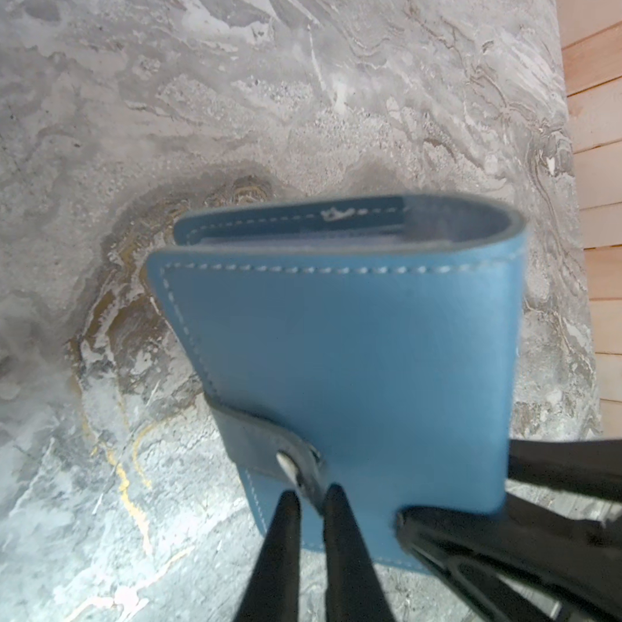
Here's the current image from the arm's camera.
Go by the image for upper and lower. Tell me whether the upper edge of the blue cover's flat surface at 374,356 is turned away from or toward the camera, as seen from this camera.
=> toward
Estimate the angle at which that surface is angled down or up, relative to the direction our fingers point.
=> down by 9°
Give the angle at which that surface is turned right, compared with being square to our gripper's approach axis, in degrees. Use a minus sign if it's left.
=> -13
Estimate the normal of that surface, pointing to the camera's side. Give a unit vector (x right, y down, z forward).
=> [-0.22, 0.61, -0.76]
